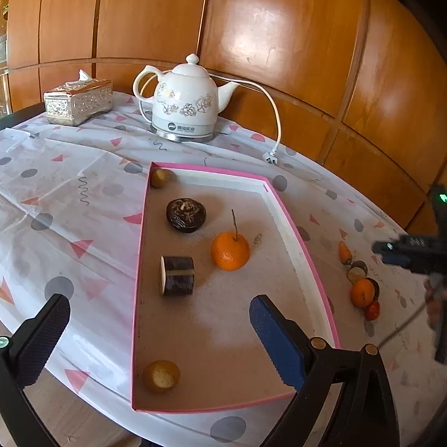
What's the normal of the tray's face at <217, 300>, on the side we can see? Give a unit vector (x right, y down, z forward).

(0.29, -0.71, -0.64)

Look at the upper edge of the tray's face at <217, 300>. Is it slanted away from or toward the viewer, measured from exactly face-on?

away

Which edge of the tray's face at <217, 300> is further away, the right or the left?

right

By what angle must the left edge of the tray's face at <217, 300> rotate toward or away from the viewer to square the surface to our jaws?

turn it 5 degrees away from the viewer

